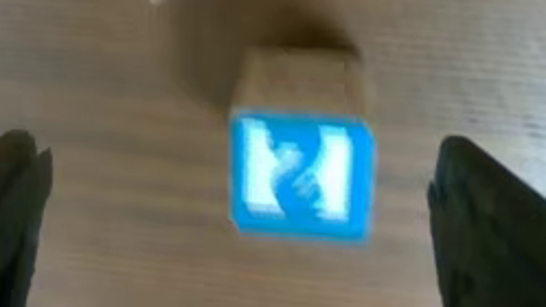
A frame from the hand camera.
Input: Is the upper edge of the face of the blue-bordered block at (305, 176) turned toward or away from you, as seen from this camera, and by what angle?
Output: 32 degrees toward.
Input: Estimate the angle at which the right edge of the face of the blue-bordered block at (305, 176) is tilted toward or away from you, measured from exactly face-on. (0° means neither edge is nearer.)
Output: 4 degrees toward.
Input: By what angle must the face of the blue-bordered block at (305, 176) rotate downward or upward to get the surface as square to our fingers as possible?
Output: Turn it 13 degrees down.
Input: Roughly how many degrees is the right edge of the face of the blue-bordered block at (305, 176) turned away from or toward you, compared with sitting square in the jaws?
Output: 9 degrees toward.
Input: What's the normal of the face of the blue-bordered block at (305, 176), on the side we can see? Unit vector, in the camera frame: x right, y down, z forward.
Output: (-0.11, 0.50, -0.86)
